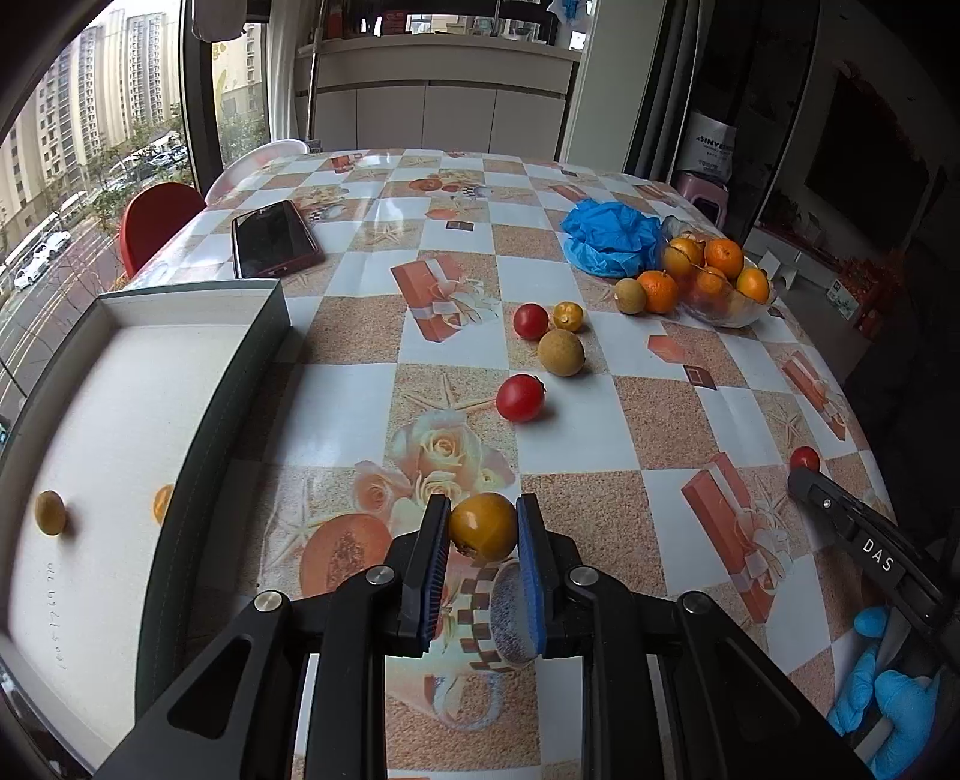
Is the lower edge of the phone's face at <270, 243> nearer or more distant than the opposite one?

Nearer.

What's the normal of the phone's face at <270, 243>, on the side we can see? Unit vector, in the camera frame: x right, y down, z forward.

(0.11, -0.63, -0.77)

